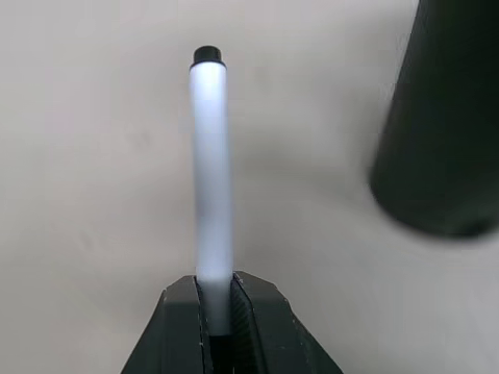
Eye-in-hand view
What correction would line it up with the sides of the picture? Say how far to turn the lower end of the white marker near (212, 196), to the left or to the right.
Turn it left by 2 deg.
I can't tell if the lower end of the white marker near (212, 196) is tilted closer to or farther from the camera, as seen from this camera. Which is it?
Closer.
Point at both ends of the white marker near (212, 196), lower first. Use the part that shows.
(217, 335) and (207, 46)
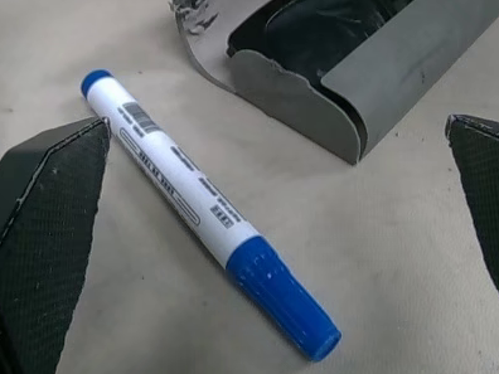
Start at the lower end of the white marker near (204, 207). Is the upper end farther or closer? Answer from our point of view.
Farther.
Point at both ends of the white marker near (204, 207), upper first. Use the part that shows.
(90, 72) and (328, 352)
